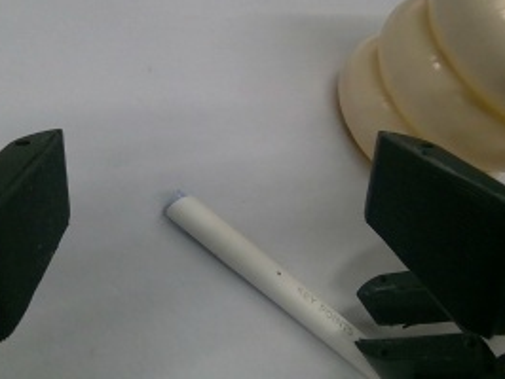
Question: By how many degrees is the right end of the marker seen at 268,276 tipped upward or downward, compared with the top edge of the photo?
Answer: downward by 39°

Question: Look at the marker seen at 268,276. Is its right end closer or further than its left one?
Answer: further

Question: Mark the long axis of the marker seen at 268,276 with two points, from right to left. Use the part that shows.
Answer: 382,369 and 173,198

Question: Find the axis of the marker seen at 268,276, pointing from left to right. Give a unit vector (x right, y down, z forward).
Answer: [0.77, 0.63, 0.14]

